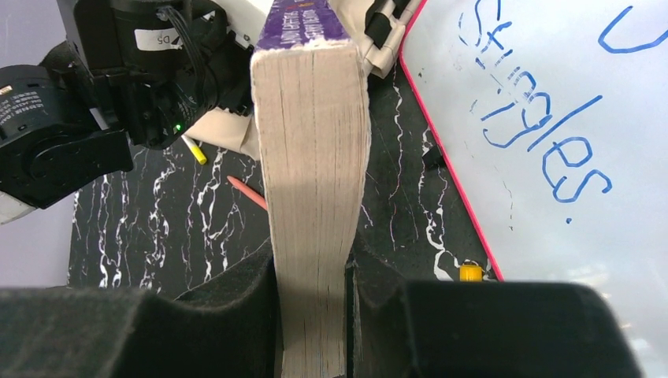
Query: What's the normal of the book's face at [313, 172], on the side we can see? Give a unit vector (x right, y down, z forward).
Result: (0.09, 0.51, -0.86)
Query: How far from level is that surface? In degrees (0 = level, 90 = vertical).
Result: 47 degrees
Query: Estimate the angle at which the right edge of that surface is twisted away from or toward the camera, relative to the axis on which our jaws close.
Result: away by 4 degrees
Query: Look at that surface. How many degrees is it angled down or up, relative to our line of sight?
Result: down by 28 degrees
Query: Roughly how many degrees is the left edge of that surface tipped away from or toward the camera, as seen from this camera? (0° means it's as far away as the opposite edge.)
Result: toward by 2 degrees
